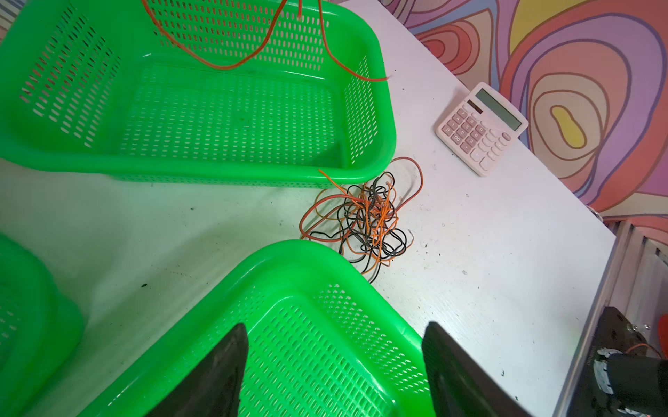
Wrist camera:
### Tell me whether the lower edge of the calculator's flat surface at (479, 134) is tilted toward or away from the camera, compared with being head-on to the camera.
Toward

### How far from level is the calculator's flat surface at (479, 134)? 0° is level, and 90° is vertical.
9 deg

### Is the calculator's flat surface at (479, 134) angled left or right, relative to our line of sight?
Right

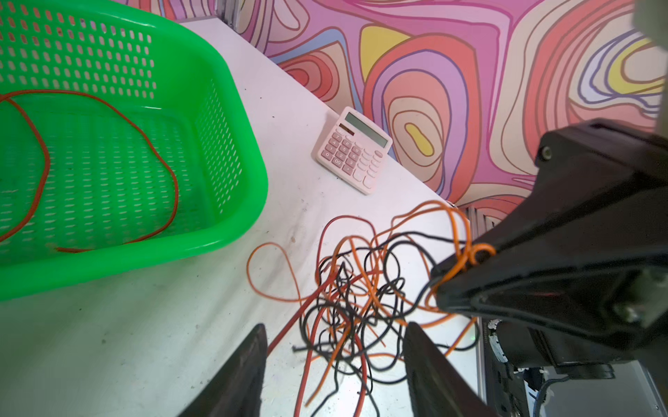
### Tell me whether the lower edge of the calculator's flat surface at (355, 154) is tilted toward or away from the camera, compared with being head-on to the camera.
Toward

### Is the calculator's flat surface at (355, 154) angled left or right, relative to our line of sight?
Right

